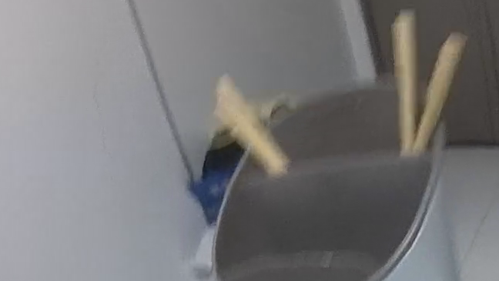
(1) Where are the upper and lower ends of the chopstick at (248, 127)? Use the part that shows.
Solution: (213, 83) and (284, 174)
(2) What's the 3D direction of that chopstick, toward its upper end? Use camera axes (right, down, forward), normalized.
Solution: (-0.58, -0.79, 0.18)
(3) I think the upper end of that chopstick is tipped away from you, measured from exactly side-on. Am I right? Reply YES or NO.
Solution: YES
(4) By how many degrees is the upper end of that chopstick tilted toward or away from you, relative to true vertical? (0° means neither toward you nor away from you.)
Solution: 18° away
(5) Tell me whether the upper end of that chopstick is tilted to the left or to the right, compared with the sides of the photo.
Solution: left
